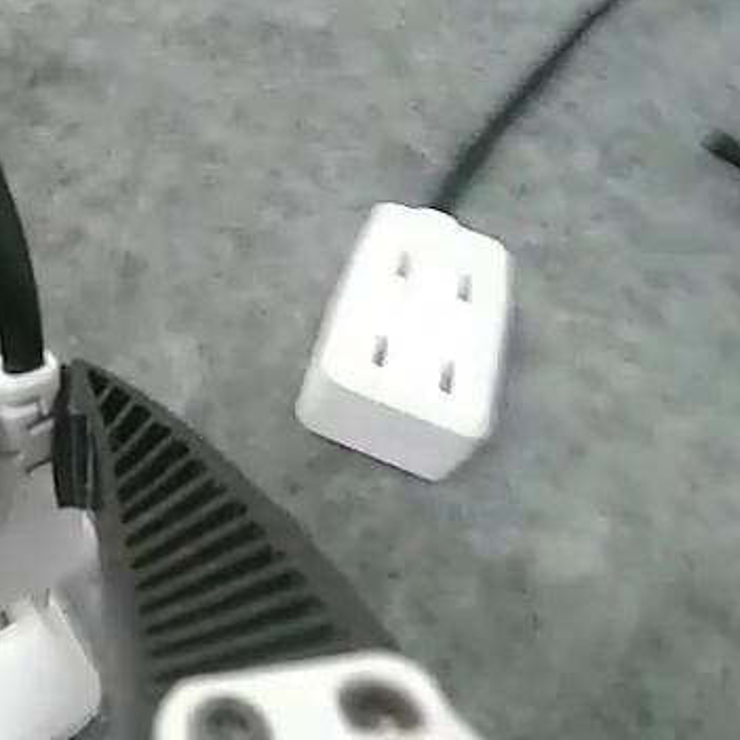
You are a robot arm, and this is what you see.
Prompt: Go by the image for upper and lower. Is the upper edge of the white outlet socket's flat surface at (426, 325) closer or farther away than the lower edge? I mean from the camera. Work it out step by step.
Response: Normal (right, down, forward): x=0.29, y=-0.51, z=-0.81
Result: farther away

